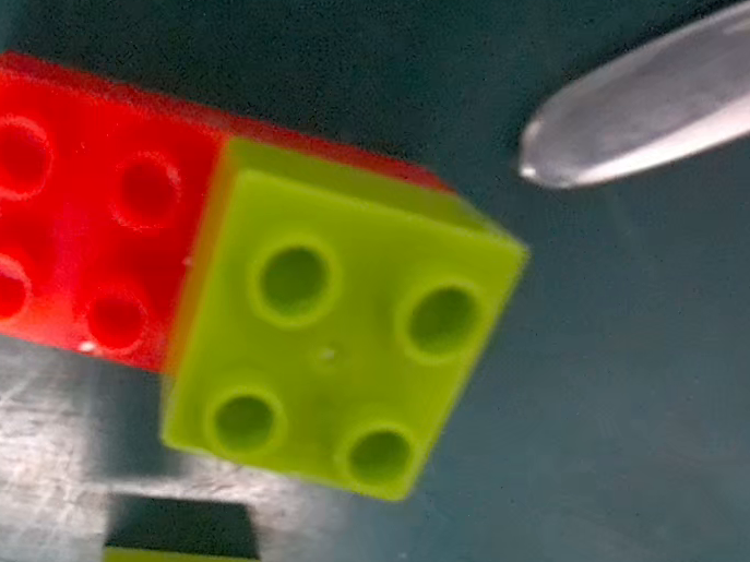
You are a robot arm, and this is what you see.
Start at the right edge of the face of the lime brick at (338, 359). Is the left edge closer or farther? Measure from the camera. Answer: closer
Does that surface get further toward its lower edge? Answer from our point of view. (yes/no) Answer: yes
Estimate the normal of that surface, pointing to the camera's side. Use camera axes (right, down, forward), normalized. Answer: [0.26, 0.28, -0.92]
